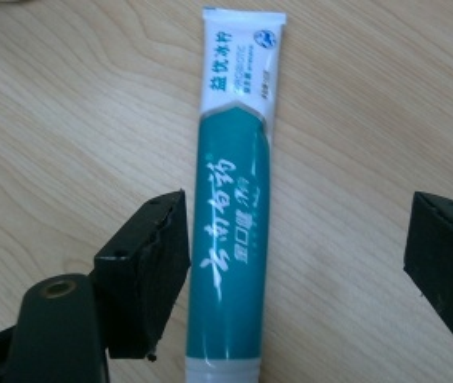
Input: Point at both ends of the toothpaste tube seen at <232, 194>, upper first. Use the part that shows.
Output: <243, 8> and <221, 382>
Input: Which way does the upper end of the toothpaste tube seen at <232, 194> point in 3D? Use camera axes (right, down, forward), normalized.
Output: [0.06, -0.94, 0.32]
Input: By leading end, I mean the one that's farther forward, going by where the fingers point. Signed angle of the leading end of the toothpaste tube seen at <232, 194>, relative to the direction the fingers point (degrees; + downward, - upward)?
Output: -53
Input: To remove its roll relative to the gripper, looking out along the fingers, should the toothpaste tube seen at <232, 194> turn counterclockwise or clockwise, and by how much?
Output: turn it 1° CCW
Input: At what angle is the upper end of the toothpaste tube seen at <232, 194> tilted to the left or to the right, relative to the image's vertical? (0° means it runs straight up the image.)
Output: 3° right
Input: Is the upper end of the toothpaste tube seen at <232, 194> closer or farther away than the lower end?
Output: farther away
